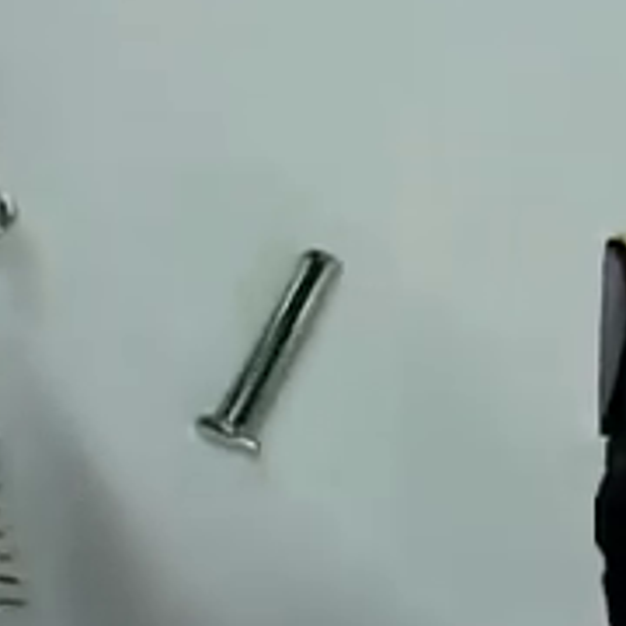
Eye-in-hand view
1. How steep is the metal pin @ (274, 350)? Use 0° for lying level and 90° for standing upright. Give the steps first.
Ends: upper (326, 252); lower (221, 445)
Axis, lower to upper (right, down, forward): (0.40, -0.84, 0.37)
Up: (0.08, -0.38, -0.92)
Result: 1 degree
